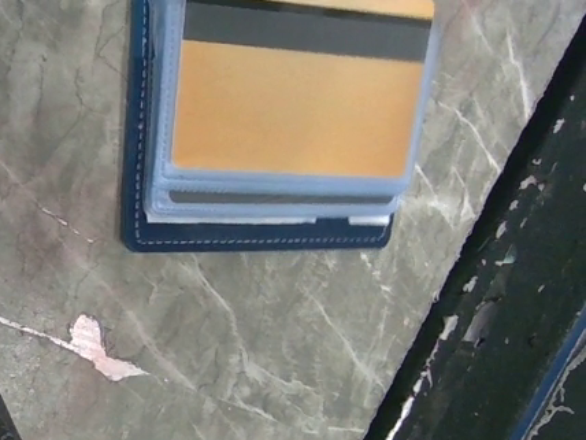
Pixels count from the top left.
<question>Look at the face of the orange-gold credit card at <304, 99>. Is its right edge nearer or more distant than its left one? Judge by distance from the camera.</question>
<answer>More distant</answer>
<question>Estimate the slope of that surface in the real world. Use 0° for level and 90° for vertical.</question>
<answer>2 deg</answer>
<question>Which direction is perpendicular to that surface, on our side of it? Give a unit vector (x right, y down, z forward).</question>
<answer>(0.63, 0.09, -0.77)</answer>
